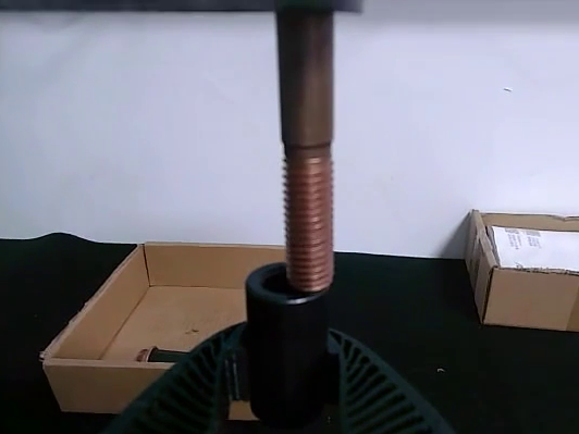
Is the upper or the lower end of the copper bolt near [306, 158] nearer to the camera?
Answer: upper
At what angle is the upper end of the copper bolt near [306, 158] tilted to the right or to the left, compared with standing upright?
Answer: left by 1°
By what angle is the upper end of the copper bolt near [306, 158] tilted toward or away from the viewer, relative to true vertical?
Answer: away by 4°
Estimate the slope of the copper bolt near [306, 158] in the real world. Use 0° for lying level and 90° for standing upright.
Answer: 86°
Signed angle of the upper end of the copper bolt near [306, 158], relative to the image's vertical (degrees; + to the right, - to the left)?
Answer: -1
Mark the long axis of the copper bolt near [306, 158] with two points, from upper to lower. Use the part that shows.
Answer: [304, 8] and [309, 292]
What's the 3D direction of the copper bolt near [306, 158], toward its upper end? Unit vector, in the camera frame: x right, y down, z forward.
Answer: (-0.03, -0.93, -0.36)
